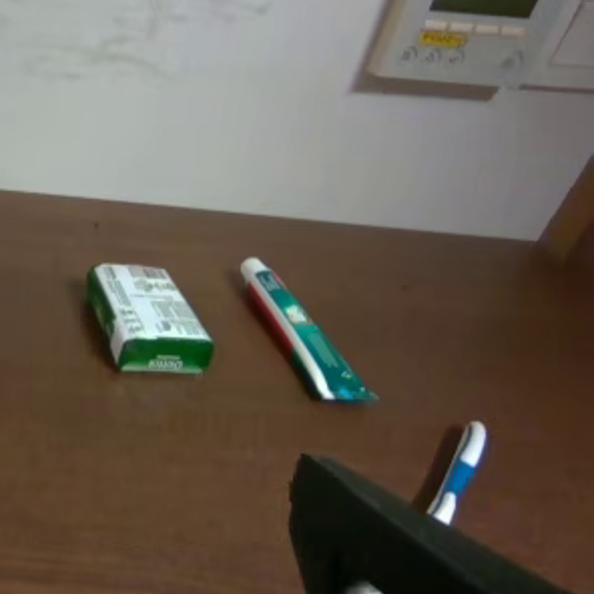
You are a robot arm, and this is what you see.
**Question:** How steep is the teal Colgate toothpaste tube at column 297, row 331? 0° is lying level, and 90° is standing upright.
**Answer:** 5 degrees.

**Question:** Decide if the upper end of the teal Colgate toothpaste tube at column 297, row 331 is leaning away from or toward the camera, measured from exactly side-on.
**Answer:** Away.

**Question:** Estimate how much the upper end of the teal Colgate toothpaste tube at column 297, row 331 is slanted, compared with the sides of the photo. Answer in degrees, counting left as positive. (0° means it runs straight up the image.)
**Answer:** 35

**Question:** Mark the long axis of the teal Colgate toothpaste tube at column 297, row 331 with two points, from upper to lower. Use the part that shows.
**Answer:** column 246, row 260 and column 353, row 410

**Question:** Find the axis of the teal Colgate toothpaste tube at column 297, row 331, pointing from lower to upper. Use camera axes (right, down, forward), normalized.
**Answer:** (-0.41, -0.60, 0.69)

